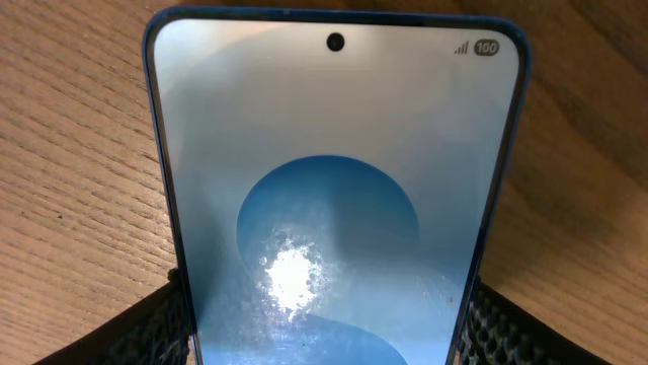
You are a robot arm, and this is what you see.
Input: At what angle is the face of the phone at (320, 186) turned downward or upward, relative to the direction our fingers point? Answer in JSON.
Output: {"direction": "up", "degrees": 3}
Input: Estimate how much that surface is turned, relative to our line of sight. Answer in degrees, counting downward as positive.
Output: 24
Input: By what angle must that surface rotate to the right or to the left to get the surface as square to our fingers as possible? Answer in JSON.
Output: {"turn": "right", "degrees": 1}
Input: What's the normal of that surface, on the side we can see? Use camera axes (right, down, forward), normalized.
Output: x=-0.02, y=0.39, z=-0.92
